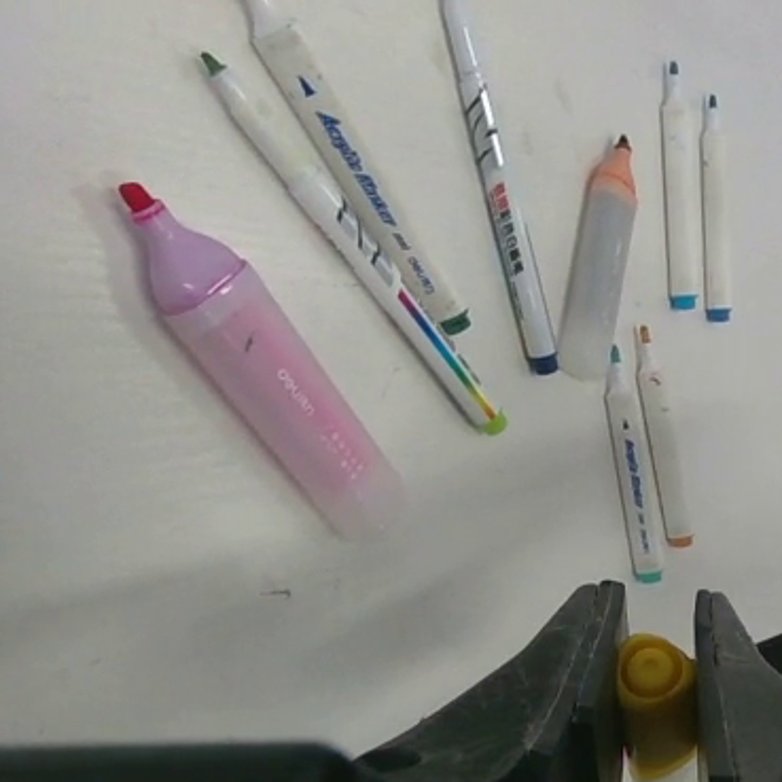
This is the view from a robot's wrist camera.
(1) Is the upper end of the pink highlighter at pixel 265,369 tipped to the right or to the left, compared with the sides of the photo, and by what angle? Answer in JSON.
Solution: {"direction": "left", "degrees": 37}
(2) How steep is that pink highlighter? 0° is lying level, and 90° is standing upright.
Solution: 1 deg
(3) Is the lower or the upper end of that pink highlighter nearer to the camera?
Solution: upper
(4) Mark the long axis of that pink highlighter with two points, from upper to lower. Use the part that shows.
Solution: 124,184 and 384,526
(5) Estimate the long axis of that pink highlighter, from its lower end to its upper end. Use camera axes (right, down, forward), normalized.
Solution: [-0.48, -0.78, -0.41]
